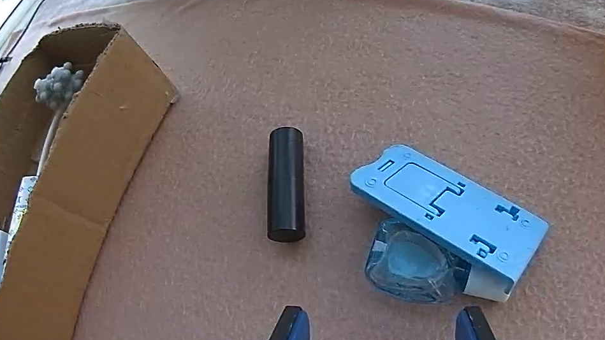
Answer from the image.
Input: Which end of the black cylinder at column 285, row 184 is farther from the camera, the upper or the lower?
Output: The upper end
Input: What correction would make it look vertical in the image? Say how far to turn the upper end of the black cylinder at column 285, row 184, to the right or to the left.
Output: Turn it 1° to the right
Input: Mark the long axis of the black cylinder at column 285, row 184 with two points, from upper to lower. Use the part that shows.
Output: column 285, row 126 and column 287, row 242
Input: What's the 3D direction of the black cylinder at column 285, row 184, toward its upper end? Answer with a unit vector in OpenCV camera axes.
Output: x=-0.04, y=-0.88, z=0.48
